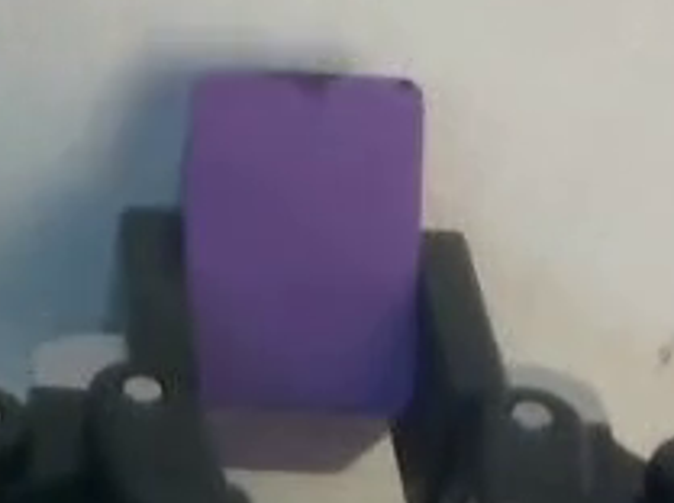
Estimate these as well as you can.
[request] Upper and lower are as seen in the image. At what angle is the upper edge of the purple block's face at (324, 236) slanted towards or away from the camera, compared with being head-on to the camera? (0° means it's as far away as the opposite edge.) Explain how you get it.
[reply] Normal (right, down, forward): (0.12, -0.35, -0.93)
Result: away by 21°
